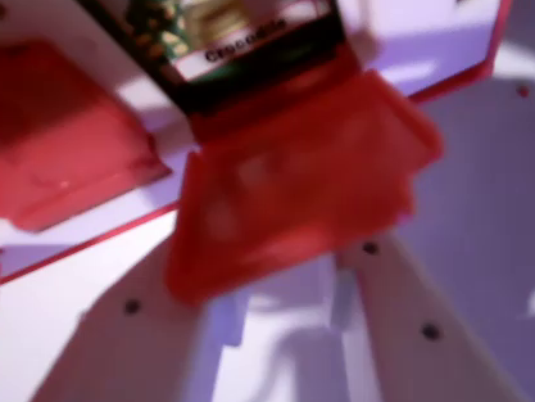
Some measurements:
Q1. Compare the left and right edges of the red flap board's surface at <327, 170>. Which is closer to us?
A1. right

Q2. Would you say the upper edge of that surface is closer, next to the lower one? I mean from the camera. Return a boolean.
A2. false

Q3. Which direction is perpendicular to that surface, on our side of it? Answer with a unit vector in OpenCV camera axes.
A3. [-0.24, -0.59, -0.77]

